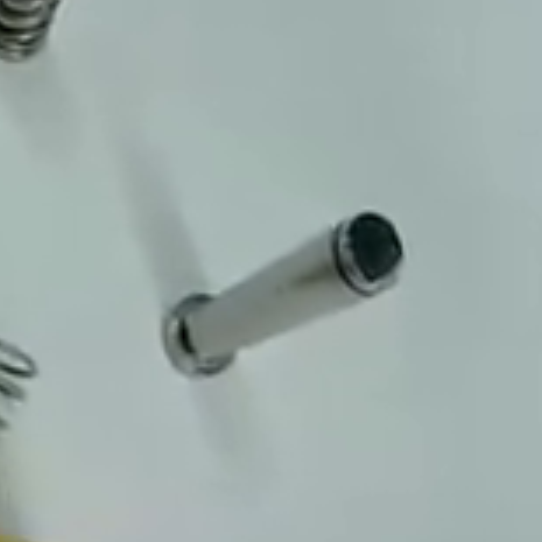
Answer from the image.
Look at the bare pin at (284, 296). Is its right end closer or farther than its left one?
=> Closer.
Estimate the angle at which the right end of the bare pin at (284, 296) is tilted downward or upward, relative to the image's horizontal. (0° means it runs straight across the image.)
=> 26 deg upward.
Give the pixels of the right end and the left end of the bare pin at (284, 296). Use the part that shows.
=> (400, 236) and (165, 350)
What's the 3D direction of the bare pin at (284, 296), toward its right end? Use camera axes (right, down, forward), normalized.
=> (0.53, -0.27, -0.80)
